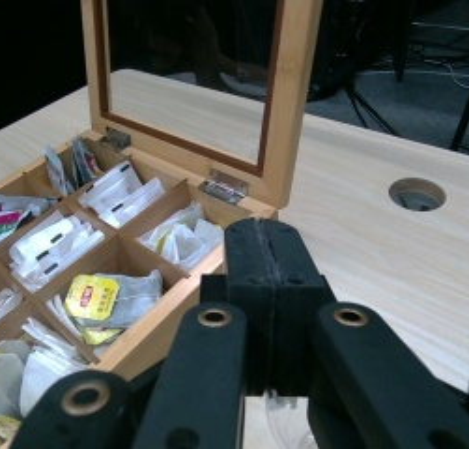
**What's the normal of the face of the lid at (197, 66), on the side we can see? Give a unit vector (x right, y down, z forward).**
[-0.58, 0.29, -0.76]

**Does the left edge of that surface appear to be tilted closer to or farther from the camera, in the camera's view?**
Farther

